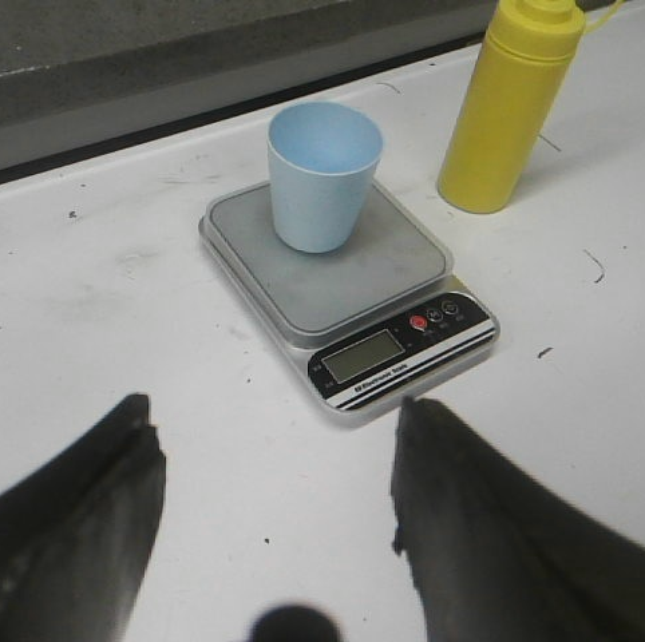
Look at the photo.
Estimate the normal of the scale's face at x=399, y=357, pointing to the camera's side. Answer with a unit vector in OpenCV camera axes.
[0.21, -0.48, -0.85]
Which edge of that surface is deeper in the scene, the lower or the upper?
upper
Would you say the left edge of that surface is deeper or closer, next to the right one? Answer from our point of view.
closer
